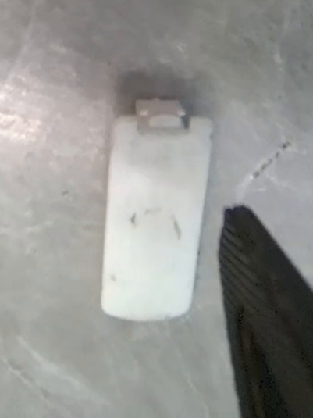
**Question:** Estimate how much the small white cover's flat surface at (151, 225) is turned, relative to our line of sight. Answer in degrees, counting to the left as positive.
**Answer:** -12

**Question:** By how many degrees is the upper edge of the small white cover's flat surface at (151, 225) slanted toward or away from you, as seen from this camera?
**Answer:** 47° toward

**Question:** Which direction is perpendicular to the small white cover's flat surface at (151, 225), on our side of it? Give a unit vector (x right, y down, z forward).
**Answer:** [0.15, 0.70, -0.69]

